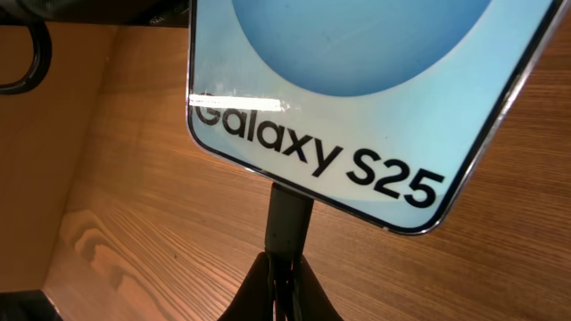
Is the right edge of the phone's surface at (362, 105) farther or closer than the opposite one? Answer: closer
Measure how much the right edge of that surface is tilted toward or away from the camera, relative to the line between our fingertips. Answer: toward by 27°
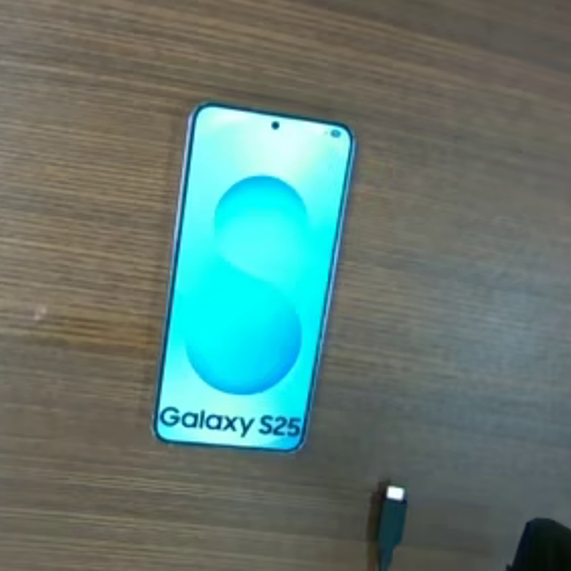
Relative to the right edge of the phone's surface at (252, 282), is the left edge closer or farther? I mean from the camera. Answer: closer
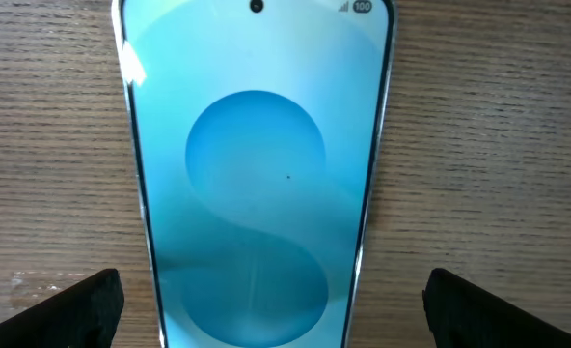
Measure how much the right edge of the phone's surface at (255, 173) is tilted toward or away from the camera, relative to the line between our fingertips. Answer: away by 2°
